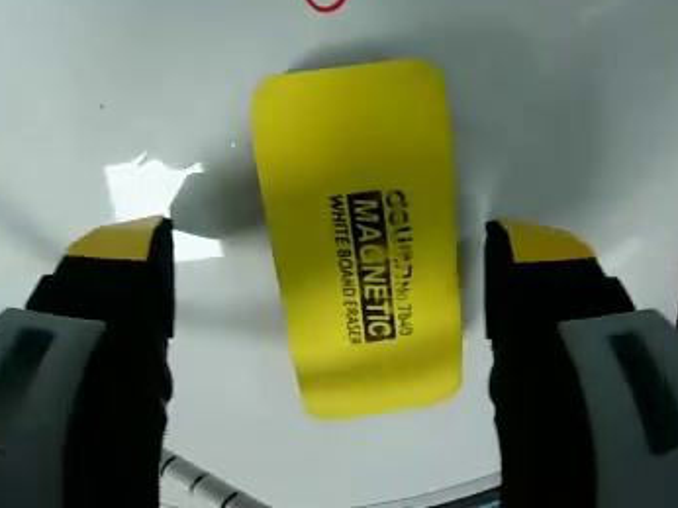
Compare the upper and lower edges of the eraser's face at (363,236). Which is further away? lower
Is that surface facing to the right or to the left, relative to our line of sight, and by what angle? right by 5°
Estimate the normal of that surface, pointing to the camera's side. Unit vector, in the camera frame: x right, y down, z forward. x=0.02, y=0.37, z=-0.93
